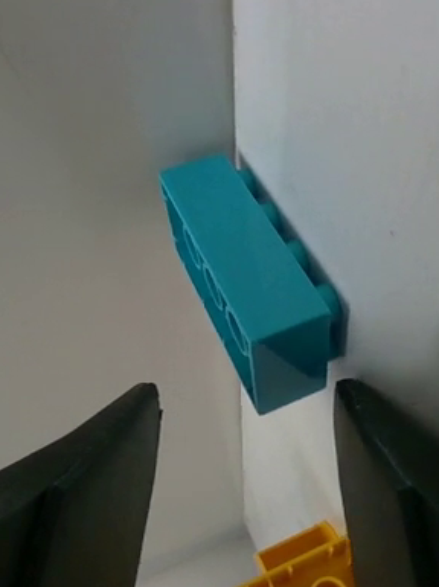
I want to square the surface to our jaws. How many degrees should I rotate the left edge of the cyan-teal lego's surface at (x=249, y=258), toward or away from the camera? turn it toward the camera by 1°
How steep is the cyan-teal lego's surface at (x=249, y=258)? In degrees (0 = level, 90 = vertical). 90°
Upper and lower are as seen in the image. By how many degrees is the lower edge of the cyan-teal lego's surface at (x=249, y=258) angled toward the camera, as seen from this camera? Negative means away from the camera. 43
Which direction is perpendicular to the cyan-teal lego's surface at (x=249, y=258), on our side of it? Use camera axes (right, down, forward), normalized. x=-0.10, y=-0.64, z=-0.76
